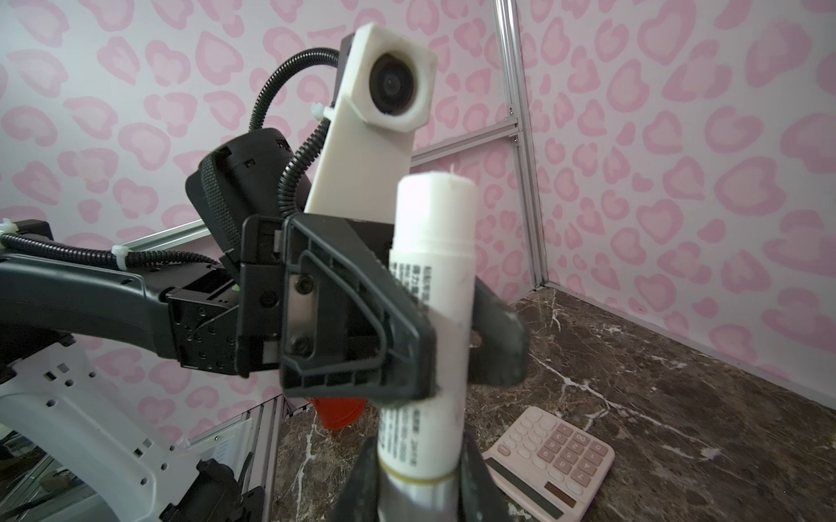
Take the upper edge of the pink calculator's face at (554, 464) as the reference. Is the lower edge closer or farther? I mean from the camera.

closer

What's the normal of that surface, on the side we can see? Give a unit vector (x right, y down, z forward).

(-0.16, -0.95, -0.27)

